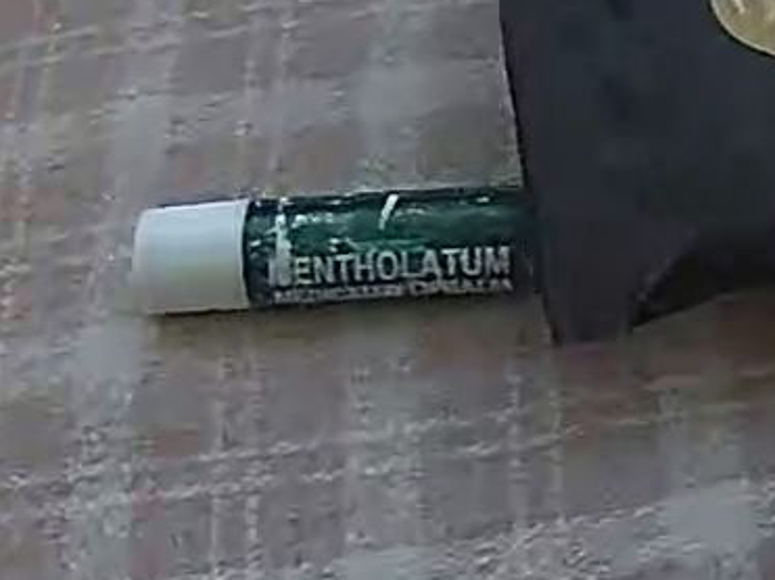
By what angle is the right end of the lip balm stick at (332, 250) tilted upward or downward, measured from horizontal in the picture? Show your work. Ends: right (535, 238); left (132, 269)
Result: 4° up
